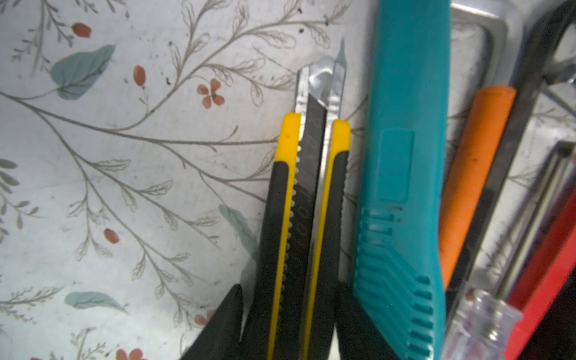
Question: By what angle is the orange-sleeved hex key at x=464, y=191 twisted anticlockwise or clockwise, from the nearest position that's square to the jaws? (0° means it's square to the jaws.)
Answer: clockwise by 14 degrees

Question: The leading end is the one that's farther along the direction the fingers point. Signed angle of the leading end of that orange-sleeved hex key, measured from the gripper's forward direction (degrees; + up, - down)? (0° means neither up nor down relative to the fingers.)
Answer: 68

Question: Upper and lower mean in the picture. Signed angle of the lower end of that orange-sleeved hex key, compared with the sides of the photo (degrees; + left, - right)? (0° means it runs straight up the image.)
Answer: 16

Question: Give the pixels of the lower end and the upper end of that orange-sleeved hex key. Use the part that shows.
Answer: x=438, y=285 and x=493, y=86

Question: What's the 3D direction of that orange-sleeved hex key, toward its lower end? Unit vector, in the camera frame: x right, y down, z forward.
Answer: x=-0.22, y=0.97, z=0.08

